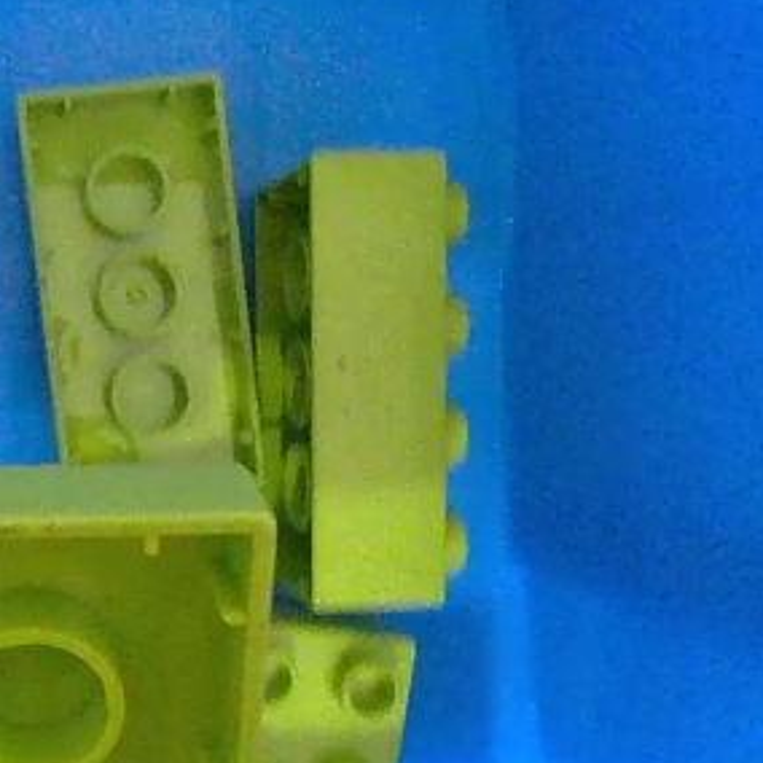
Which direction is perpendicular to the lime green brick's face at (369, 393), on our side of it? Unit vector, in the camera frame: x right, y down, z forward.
x=0.33, y=0.04, z=-0.94
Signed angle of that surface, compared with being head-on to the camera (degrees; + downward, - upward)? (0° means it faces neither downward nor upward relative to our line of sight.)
3
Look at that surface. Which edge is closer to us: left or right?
Left.
